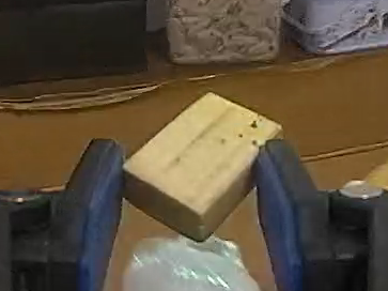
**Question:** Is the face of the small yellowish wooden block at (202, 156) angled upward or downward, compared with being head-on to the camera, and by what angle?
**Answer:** 41 deg up

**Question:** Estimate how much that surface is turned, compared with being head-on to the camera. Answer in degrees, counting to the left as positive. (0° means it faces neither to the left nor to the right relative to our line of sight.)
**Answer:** -1

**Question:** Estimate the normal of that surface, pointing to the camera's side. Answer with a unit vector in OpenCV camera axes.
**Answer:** [0.01, -0.66, -0.75]

